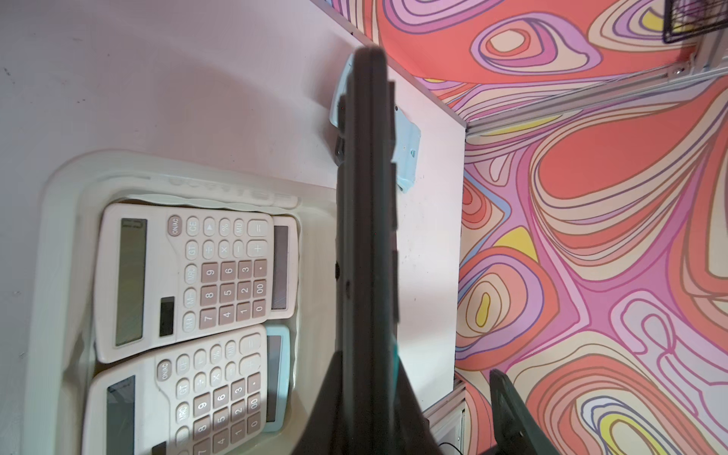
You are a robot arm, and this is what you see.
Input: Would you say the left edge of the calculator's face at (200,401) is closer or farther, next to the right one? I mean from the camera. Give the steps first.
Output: Normal (right, down, forward): (0.71, 0.04, -0.71)
Result: Closer
